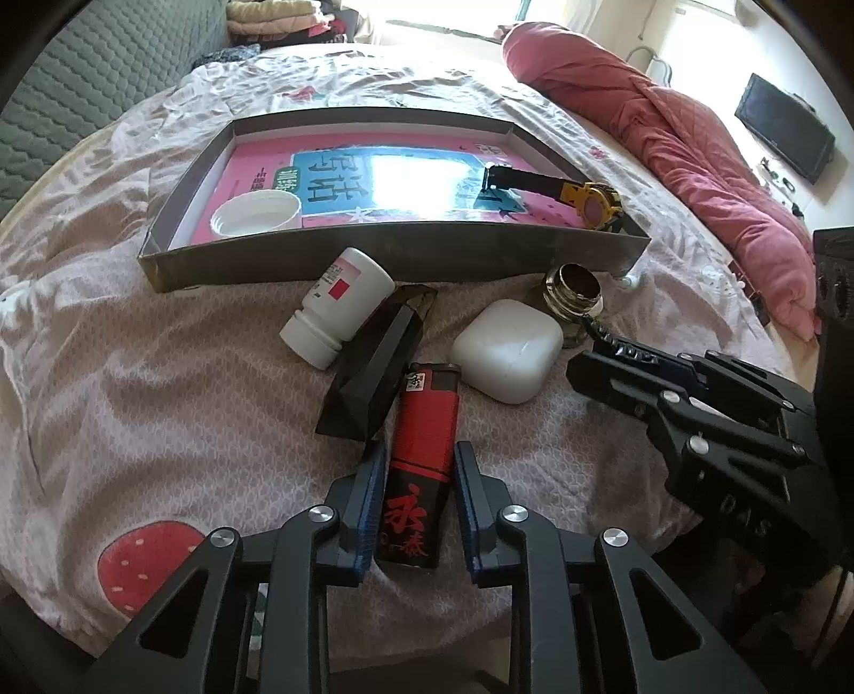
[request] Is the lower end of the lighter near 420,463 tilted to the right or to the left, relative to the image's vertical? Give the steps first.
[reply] Ends: lower 405,564; upper 435,361
Result: to the left
